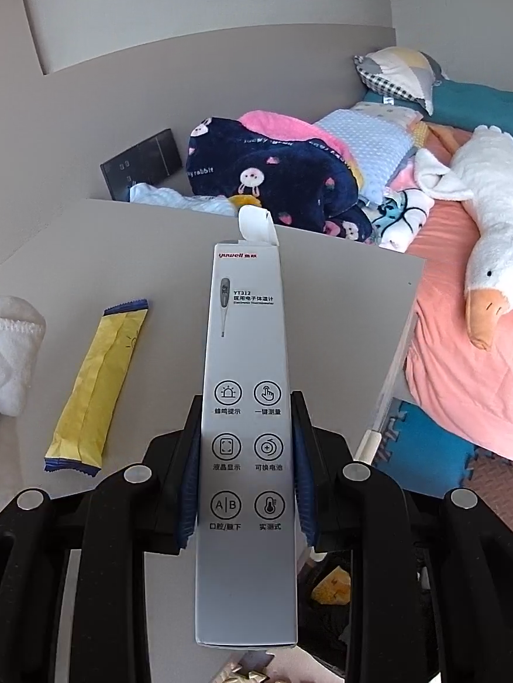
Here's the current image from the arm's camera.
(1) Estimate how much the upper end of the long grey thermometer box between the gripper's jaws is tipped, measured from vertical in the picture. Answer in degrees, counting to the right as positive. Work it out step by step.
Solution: Ends: upper column 246, row 241; lower column 246, row 648
Result: 0
